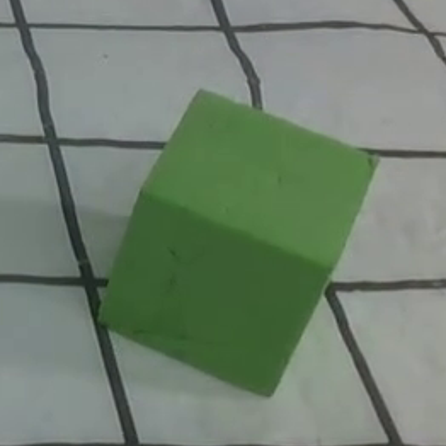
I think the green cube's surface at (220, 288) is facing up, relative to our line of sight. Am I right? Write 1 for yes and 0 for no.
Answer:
0
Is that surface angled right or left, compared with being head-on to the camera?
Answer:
Left
